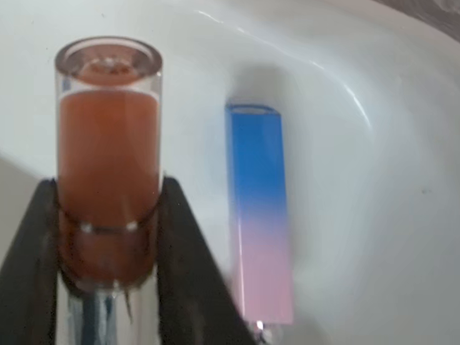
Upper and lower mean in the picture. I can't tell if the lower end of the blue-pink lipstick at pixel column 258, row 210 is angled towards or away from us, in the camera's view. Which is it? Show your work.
Ends: lower column 265, row 341; upper column 253, row 104
Axis, upper to lower (right, down, forward): (-0.01, 0.95, 0.32)
Result: Away.
